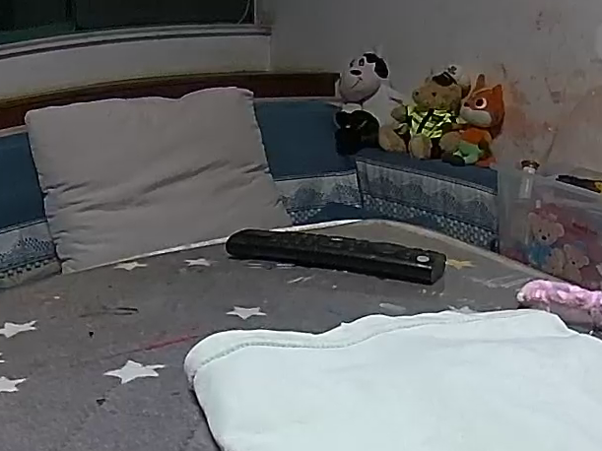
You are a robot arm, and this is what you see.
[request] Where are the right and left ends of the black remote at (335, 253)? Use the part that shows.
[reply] (444, 271) and (226, 240)
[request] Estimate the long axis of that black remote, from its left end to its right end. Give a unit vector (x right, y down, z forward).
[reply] [0.90, 0.10, -0.43]
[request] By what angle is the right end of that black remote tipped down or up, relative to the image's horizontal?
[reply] 8 degrees down
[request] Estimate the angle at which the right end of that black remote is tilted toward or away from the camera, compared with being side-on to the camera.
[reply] 23 degrees toward the camera
